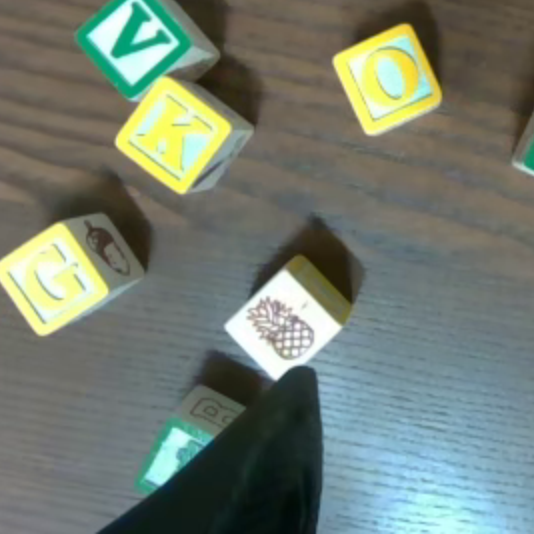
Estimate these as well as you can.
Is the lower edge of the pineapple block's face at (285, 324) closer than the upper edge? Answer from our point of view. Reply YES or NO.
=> NO
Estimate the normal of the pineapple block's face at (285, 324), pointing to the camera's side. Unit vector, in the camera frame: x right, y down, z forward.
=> [-0.24, 0.19, -0.95]
